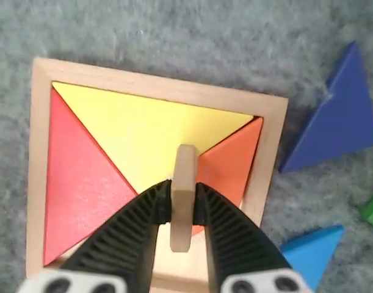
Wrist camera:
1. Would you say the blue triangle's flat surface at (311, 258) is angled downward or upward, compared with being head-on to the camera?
Downward
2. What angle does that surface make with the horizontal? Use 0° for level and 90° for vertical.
2°
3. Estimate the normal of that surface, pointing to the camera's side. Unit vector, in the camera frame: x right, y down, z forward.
(-0.13, 0.23, -0.97)
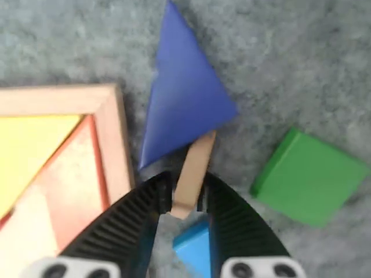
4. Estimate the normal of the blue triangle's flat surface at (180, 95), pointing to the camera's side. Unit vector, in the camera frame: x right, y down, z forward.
(-0.06, 0.34, -0.94)
